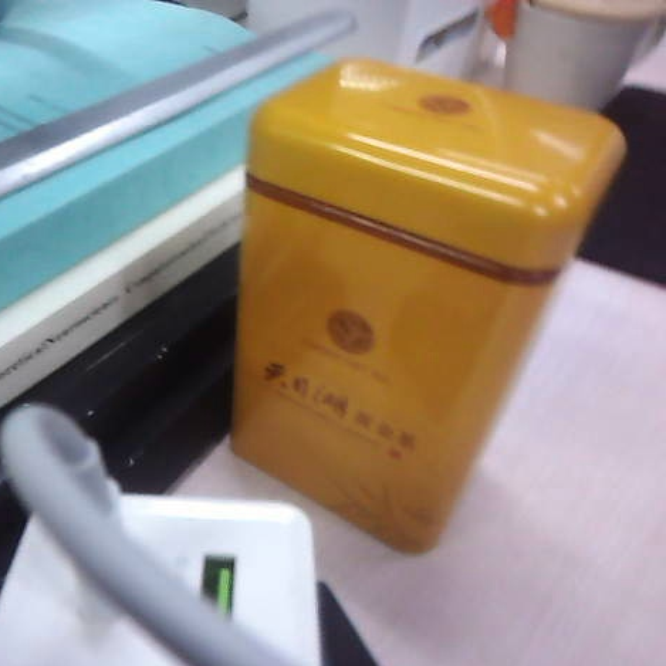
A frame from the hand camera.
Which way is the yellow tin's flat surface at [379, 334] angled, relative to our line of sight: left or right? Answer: Left.
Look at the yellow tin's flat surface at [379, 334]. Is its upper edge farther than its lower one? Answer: No.
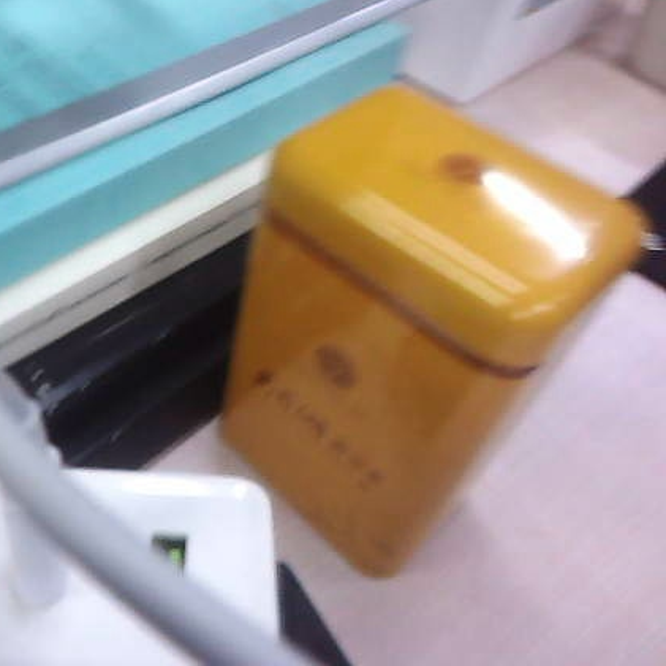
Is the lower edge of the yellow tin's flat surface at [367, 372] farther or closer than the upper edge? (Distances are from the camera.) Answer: Farther.
